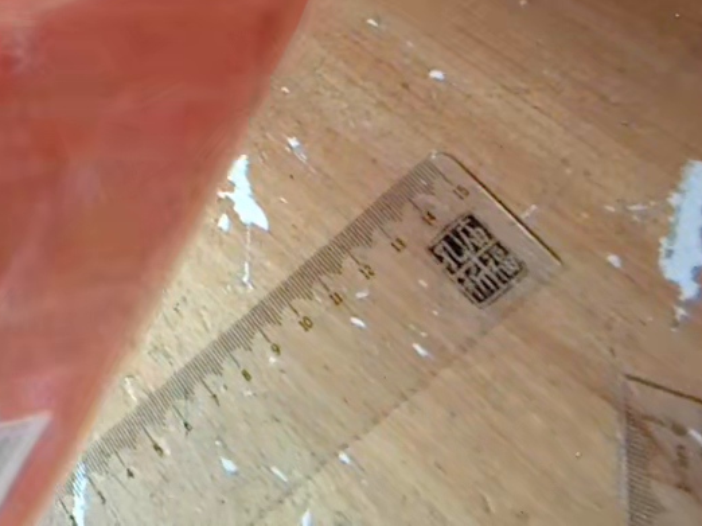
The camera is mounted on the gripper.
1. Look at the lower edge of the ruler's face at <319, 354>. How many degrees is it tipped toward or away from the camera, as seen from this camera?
5° away.
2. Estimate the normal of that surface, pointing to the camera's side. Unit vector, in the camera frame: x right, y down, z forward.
[0.00, 0.03, -1.00]
